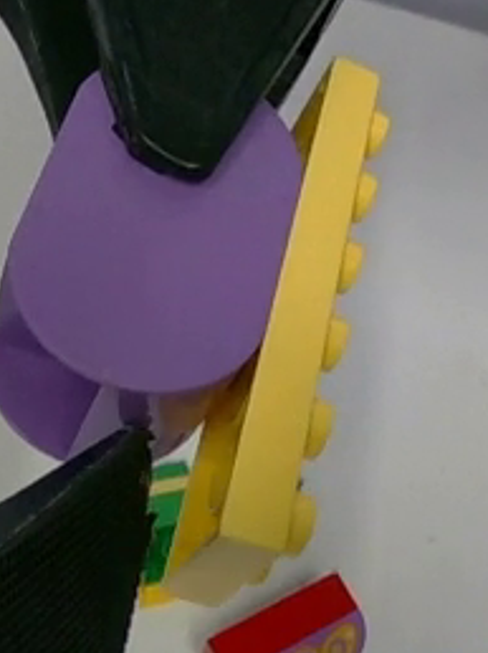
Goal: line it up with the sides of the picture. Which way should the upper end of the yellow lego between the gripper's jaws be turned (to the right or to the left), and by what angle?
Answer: turn it 15° to the left
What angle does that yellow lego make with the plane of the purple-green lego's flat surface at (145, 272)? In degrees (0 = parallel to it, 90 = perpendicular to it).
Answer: 1°
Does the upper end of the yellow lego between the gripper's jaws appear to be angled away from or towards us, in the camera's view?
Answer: away from us
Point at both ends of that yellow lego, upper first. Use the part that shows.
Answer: (367, 67) and (221, 608)
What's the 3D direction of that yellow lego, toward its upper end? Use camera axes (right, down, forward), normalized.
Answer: x=0.25, y=-0.84, z=0.48
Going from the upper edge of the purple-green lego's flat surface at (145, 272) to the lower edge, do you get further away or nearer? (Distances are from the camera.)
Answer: nearer
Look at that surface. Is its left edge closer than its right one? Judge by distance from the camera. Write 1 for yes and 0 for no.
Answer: 1
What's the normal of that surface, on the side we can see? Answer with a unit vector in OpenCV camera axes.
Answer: x=0.30, y=-0.42, z=-0.86
